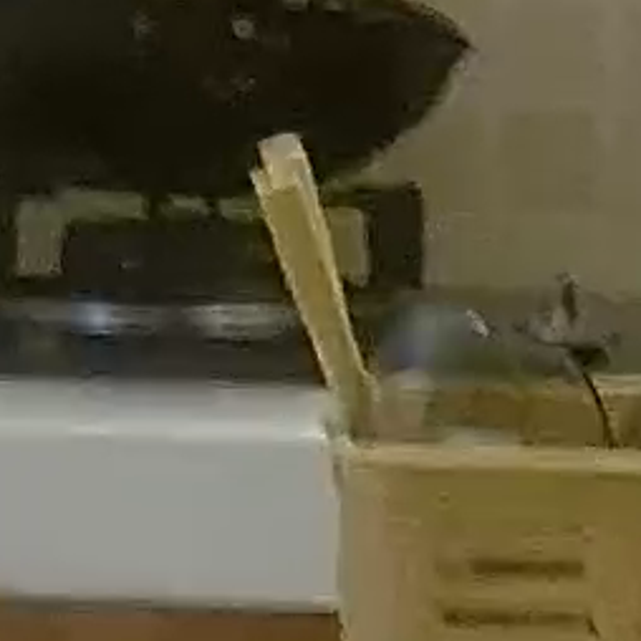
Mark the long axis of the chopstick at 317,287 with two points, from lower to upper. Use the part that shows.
364,437 and 269,137

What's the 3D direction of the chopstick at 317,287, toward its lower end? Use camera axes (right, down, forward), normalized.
[0.28, 0.88, 0.39]

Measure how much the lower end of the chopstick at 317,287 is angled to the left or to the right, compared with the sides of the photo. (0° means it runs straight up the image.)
18 degrees to the right

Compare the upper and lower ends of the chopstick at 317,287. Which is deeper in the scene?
the lower end

